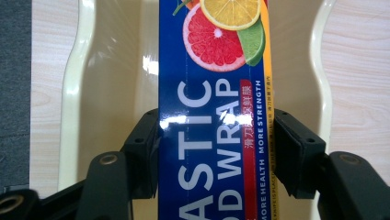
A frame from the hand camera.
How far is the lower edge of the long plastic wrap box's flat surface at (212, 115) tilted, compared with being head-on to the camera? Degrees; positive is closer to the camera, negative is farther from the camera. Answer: 6
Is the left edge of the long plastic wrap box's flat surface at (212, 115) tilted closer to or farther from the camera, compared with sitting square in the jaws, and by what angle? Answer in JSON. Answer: {"direction": "closer", "degrees": 2}
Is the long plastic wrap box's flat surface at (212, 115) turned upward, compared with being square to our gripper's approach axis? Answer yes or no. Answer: yes
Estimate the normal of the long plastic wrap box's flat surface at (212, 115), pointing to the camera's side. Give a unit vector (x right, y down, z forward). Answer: [0.04, -0.13, -0.99]
